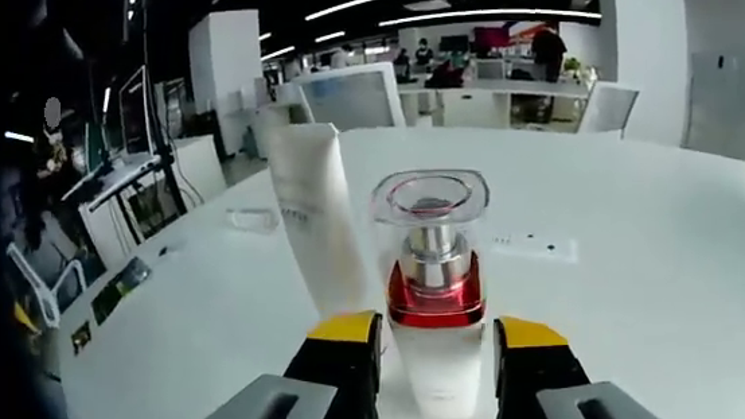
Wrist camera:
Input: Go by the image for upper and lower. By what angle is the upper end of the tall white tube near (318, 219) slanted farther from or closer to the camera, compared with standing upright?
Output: farther by 6 degrees
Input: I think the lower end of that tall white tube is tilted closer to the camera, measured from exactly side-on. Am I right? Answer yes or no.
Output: no
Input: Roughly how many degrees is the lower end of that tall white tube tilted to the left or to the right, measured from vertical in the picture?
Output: right by 14 degrees
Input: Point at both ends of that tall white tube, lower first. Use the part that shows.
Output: (348, 316) and (298, 119)
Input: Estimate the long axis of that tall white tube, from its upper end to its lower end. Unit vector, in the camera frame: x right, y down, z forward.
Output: [0.16, 0.91, 0.37]
